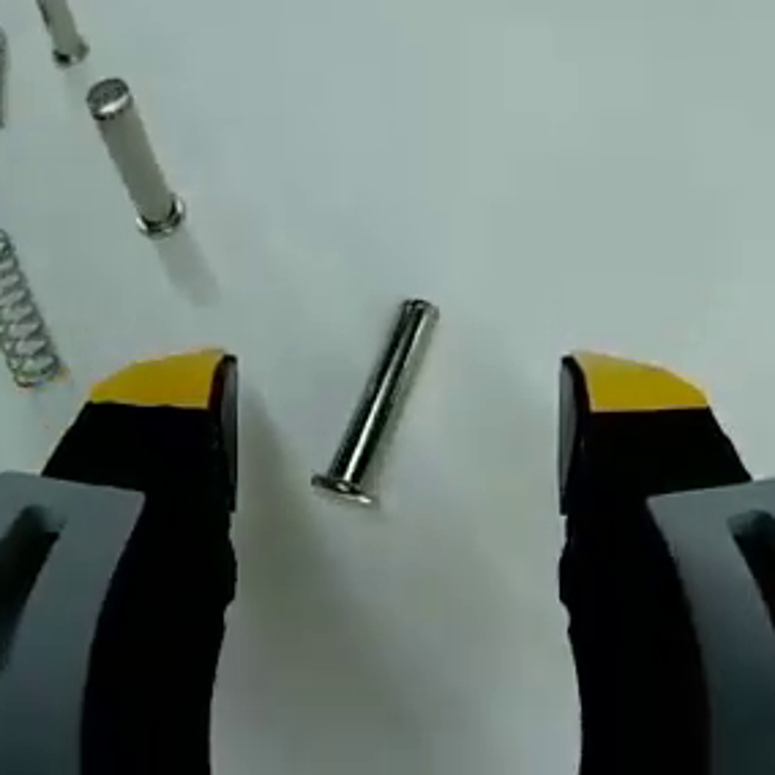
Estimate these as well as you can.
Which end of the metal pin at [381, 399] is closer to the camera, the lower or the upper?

The lower end

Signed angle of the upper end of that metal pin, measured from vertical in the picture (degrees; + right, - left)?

23

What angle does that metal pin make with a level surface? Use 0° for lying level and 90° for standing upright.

1°

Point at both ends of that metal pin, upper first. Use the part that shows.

[421, 300] and [338, 496]

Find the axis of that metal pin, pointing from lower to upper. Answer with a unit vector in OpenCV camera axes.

(0.36, -0.91, 0.23)

